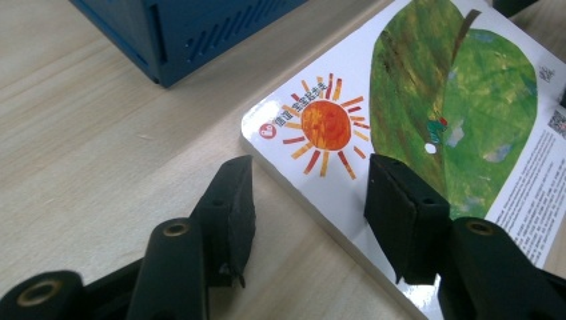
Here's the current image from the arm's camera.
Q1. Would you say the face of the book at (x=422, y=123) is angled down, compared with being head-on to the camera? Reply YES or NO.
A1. NO

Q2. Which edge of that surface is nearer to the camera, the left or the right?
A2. the left edge

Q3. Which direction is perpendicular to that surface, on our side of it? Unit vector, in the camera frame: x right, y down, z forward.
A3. [0.19, -0.35, -0.92]

